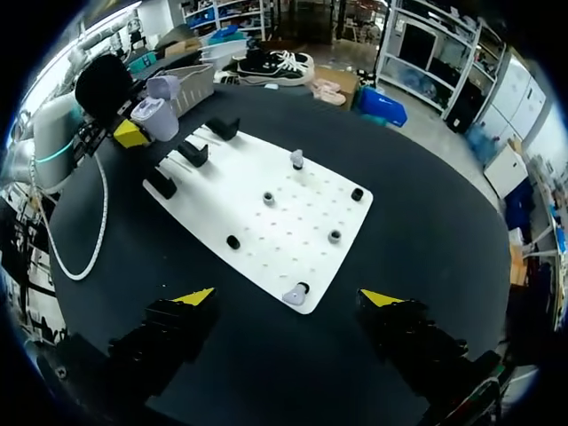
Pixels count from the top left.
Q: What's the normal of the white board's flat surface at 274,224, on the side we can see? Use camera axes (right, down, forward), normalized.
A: x=-0.02, y=-0.47, z=-0.88
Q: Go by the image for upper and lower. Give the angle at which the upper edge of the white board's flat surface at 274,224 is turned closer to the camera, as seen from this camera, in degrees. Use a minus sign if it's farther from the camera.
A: -24
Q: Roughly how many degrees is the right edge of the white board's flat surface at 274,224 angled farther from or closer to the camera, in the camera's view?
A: 4° closer to the camera
